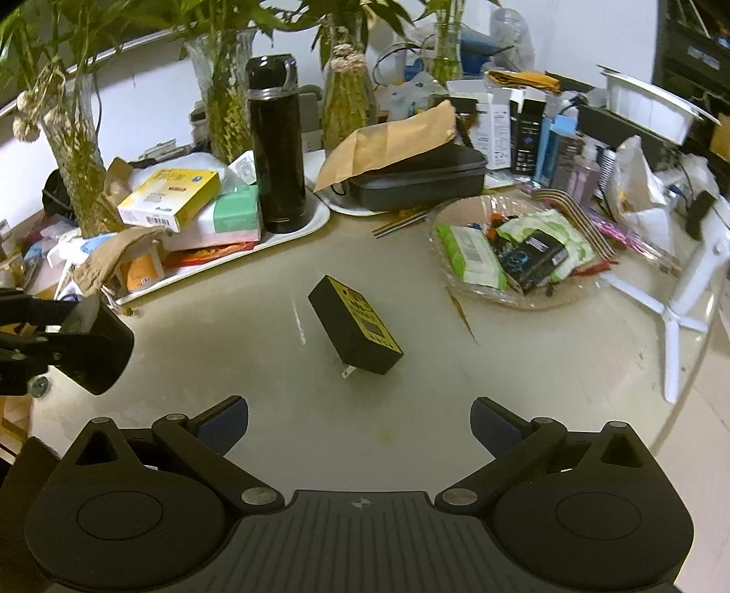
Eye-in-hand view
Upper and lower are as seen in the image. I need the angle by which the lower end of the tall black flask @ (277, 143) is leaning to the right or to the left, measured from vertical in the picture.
3 degrees right
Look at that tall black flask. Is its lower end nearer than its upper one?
no
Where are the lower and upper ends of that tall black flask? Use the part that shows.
(284, 233) and (274, 54)
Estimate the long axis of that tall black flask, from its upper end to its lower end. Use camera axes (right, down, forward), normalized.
(-0.05, 0.75, 0.66)
